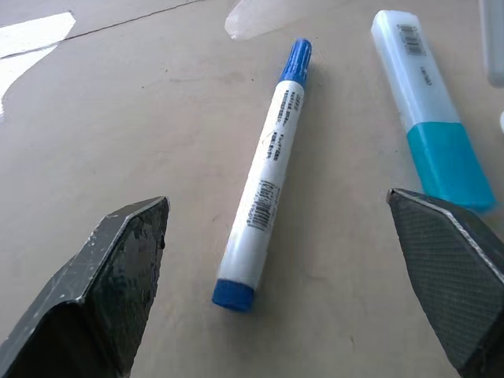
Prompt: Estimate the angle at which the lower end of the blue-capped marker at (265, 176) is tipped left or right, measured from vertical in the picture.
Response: Left by 16°.

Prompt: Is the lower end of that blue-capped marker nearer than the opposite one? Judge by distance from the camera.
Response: Yes.

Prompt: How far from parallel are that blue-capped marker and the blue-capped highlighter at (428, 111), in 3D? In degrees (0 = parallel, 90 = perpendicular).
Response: 15°.

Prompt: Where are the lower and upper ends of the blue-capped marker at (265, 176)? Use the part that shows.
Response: (227, 308) and (305, 39)

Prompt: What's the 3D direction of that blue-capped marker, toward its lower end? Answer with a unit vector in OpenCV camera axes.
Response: x=-0.26, y=0.84, z=-0.48

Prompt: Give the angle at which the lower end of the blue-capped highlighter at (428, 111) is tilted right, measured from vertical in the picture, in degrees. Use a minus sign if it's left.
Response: 21

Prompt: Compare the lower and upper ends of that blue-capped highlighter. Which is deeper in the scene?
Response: Upper.

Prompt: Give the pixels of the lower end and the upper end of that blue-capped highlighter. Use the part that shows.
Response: (466, 215) and (388, 6)

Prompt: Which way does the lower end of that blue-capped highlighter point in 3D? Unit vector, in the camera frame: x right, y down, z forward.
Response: x=0.01, y=0.88, z=-0.48

